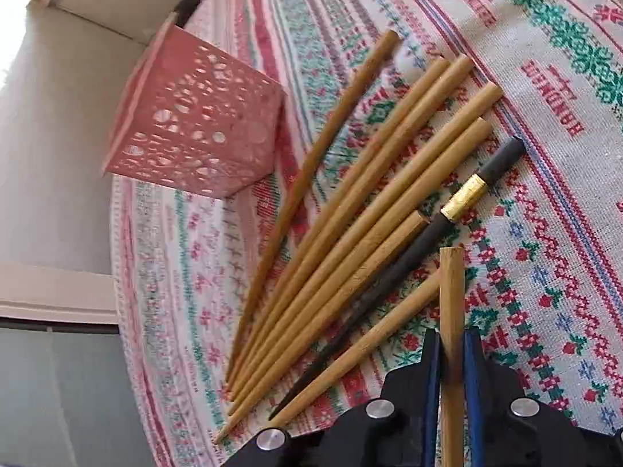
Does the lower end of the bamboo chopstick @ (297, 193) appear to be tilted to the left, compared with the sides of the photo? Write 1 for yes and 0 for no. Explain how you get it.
Ends: lower (229, 368); upper (393, 32)
Result: 1
